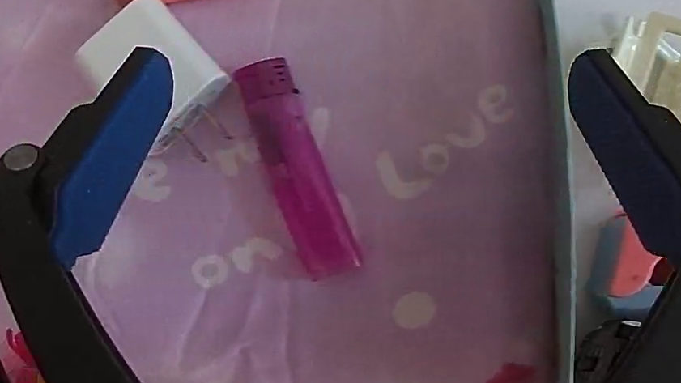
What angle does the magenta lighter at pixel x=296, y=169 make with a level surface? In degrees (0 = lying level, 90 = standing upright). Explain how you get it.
Ends: upper x=257, y=61; lower x=341, y=273
Axis, lower to upper (right, down, forward): x=-0.37, y=-0.93, z=-0.03
Up: x=-0.02, y=-0.02, z=-1.00
Result: 3 deg
